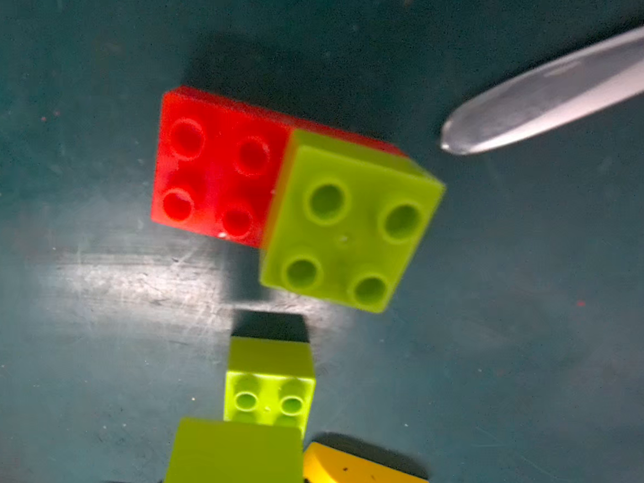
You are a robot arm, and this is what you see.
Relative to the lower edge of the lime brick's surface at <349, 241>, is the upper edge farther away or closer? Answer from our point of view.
Closer.

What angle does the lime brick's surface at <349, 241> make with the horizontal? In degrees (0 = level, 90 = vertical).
3°.

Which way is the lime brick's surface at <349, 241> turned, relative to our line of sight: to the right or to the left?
Right.

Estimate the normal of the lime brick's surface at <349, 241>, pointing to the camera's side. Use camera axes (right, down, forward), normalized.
x=0.16, y=0.37, z=-0.92

